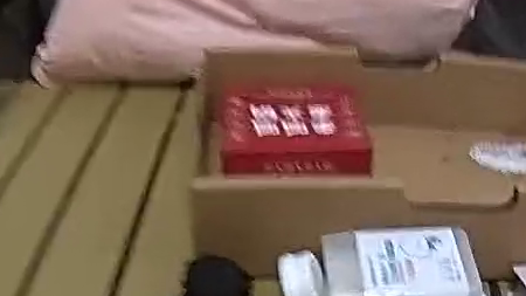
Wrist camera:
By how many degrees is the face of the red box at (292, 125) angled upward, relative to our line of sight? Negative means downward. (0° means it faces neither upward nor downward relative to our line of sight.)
62
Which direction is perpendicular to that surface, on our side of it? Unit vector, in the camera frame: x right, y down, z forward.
[0.02, -0.86, -0.50]
